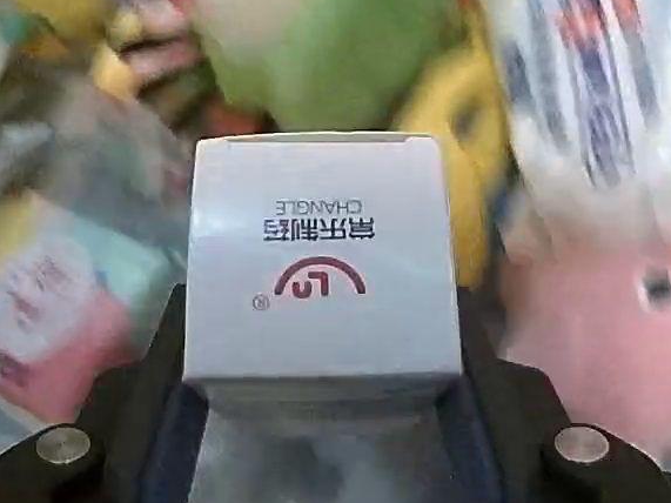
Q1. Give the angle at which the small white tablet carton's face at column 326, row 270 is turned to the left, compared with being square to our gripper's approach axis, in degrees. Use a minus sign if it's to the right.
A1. 1

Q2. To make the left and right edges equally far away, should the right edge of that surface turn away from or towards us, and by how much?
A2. 0°.

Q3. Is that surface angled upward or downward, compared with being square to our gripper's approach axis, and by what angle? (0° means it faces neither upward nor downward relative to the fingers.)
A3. Up by 43°.

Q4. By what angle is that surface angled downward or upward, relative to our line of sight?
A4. Up by 16°.

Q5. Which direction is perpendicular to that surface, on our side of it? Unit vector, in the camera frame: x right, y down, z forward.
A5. [0.01, -0.30, -0.95]

